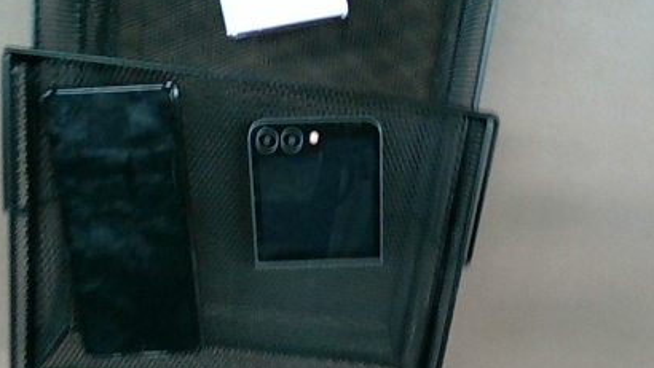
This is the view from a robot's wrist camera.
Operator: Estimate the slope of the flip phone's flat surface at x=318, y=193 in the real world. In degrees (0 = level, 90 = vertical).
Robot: 2 degrees
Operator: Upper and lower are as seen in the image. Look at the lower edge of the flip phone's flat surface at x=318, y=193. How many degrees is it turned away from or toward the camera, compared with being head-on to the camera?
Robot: Away from the camera by 12 degrees
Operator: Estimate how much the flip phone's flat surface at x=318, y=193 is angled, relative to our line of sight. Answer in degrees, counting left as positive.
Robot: 0
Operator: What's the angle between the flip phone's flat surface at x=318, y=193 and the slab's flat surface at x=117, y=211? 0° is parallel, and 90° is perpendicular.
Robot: 1 degree
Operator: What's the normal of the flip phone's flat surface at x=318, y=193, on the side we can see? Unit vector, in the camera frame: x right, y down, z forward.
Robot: x=0.01, y=0.20, z=-0.98
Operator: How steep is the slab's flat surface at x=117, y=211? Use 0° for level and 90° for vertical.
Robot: 2 degrees
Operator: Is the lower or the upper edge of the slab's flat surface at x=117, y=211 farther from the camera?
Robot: The lower edge
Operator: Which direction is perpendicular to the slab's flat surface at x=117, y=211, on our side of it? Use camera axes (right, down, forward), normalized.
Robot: x=0.02, y=0.22, z=-0.98
